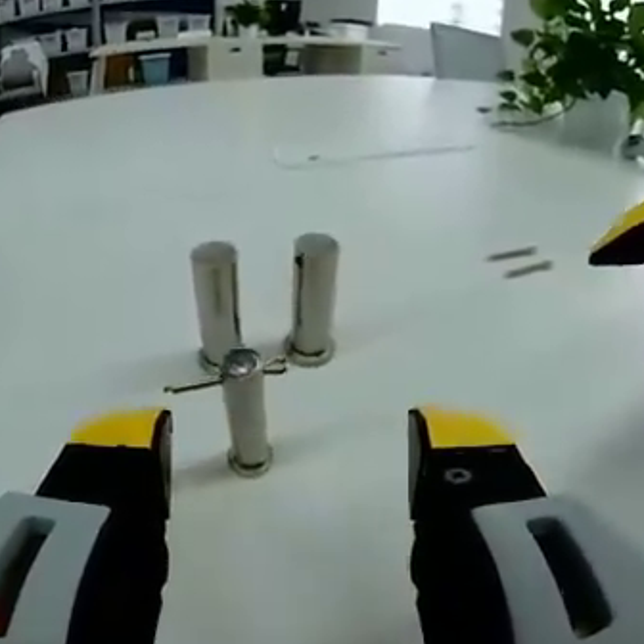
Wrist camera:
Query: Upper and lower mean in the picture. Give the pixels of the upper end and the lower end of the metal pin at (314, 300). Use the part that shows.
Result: (316, 234) and (310, 366)
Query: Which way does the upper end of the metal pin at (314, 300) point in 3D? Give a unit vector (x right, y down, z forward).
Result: [0.05, -0.75, -0.66]
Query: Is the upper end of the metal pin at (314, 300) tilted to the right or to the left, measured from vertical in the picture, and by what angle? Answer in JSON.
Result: {"direction": "right", "degrees": 3}
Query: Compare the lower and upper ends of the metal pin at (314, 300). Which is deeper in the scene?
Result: lower
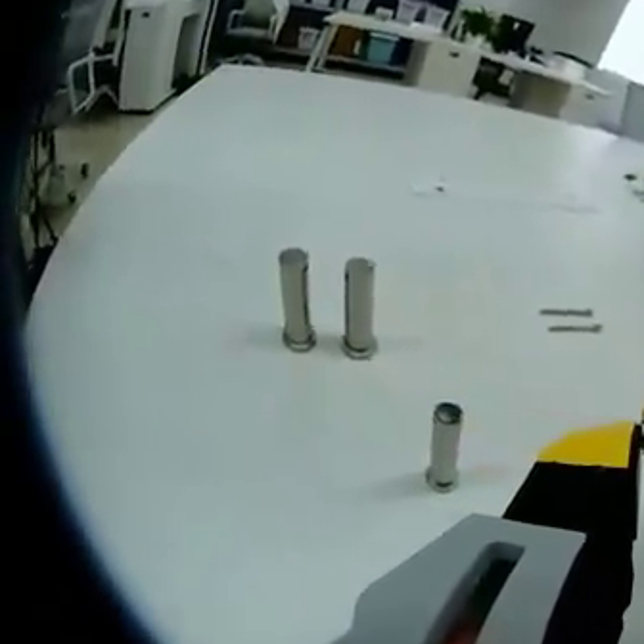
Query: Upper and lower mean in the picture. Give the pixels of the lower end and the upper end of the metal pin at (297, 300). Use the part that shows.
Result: (303, 351) and (295, 248)
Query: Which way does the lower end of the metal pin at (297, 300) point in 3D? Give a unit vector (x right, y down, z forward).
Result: [0.03, 0.75, 0.66]
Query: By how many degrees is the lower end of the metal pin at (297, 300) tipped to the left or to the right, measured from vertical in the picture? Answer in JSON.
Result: {"direction": "right", "degrees": 4}
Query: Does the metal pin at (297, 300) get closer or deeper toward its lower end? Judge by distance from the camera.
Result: deeper
